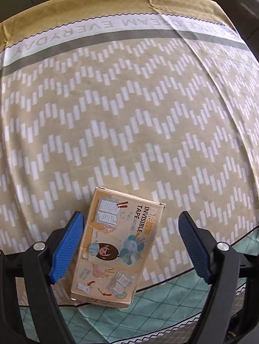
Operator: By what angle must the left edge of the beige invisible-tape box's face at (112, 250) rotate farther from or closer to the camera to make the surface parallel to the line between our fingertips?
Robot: turn it farther from the camera by 5°
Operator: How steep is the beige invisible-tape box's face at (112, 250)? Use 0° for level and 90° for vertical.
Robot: 1°
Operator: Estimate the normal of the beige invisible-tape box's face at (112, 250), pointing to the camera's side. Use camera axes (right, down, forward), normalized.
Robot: x=0.10, y=-0.07, z=-0.99
